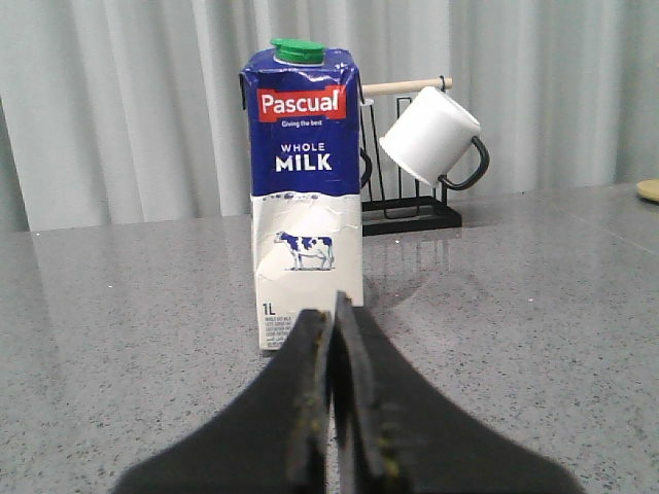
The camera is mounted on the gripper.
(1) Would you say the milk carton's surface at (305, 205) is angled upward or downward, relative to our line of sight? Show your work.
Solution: Normal (right, down, forward): x=-0.08, y=0.22, z=-0.97
Result: Downward
